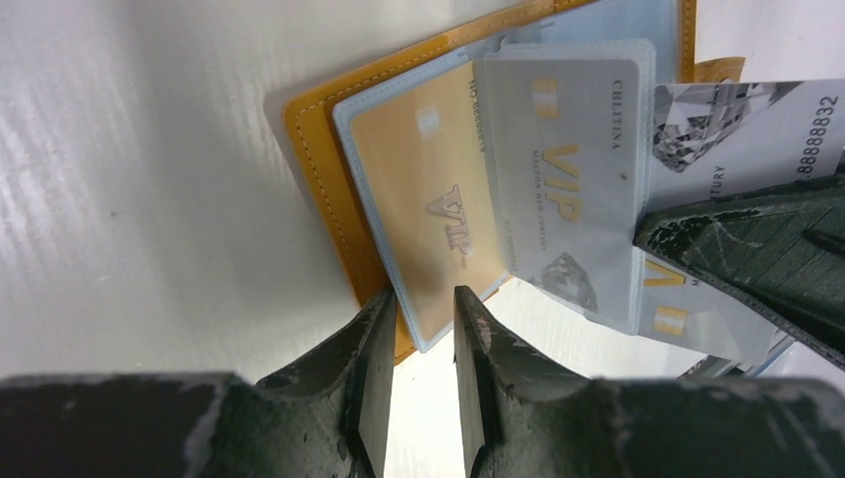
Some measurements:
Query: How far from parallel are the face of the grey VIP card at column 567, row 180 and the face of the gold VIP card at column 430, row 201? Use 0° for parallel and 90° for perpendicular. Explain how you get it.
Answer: Normal (right, down, forward): (-0.73, 0.49, -0.48)
Other normal: (0.55, 0.30, -0.78)
Result: 83°
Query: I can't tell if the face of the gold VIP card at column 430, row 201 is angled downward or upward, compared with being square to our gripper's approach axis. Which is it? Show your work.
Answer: Normal (right, down, forward): (0.55, 0.30, -0.78)
Fingers: (0.00, -0.77, 0.64)
Result: upward
